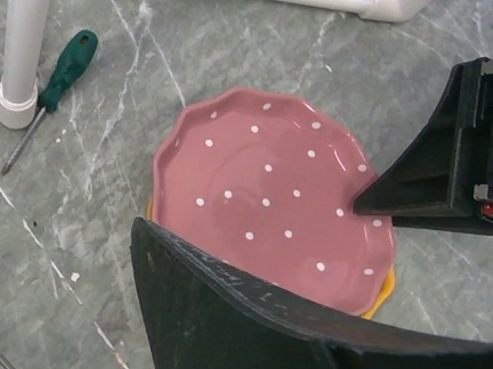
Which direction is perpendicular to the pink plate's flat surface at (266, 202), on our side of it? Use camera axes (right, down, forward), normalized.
x=0.50, y=-0.27, z=-0.82

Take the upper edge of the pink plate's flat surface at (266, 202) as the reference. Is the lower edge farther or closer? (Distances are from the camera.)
Closer

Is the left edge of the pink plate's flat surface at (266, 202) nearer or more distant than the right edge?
Nearer

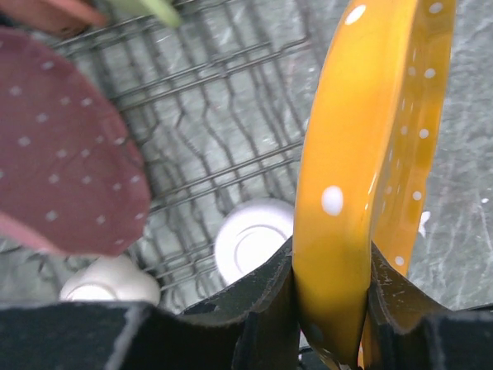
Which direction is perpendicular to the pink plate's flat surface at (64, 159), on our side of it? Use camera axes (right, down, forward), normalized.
x=0.90, y=-0.36, z=-0.27

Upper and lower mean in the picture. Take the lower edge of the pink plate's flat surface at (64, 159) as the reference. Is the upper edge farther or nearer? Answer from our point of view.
Farther

